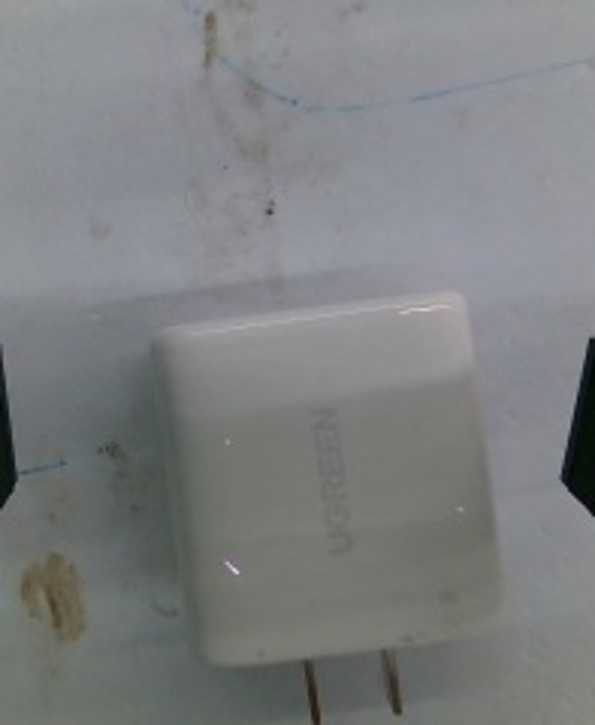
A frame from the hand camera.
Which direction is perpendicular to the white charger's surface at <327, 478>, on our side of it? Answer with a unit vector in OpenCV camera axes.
(0.06, 0.00, -1.00)

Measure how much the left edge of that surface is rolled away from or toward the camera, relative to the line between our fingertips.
away by 3 degrees

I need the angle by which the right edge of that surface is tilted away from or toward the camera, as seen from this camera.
away by 6 degrees

